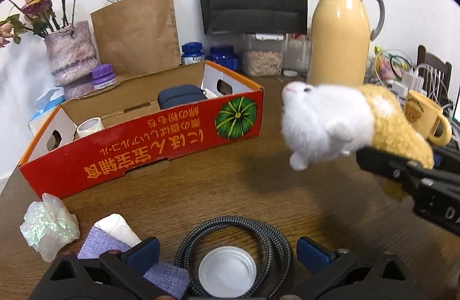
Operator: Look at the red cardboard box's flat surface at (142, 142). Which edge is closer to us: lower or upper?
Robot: the upper edge
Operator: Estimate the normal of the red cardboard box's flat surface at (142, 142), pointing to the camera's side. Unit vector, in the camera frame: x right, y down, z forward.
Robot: x=0.41, y=0.56, z=-0.72
